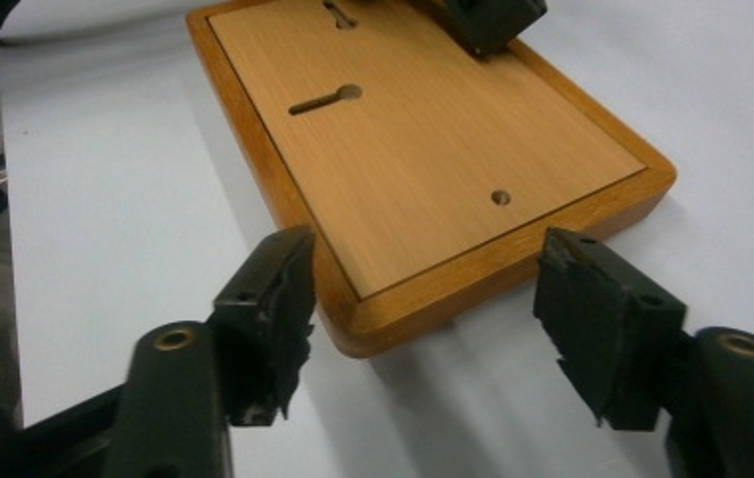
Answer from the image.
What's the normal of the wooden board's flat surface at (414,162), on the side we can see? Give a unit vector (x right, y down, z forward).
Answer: (-0.07, -0.54, -0.84)
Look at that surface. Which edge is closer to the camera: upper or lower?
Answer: the lower edge
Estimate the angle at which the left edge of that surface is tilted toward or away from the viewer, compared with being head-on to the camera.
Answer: 0 deg
